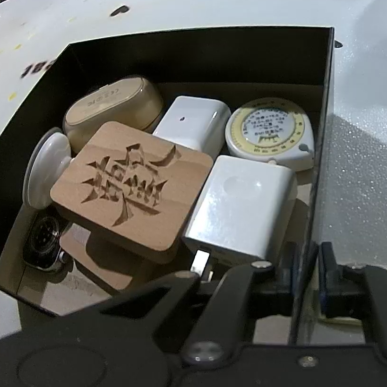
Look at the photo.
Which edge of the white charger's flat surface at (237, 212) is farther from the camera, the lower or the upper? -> Upper
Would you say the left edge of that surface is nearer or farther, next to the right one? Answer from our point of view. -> Farther
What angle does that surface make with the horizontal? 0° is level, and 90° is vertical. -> 0°
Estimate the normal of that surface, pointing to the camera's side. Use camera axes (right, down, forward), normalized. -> x=-0.30, y=-0.53, z=-0.79
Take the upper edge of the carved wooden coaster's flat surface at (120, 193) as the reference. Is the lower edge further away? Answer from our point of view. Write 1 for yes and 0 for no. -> 0
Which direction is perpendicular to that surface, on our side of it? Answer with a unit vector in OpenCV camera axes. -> x=0.00, y=-0.58, z=-0.82
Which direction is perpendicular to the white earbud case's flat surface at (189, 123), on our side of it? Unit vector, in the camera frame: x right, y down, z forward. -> x=-0.29, y=-0.53, z=-0.80
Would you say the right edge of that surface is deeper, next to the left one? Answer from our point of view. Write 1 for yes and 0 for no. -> 0
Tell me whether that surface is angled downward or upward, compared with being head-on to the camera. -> Up
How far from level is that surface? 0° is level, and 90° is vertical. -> 1°
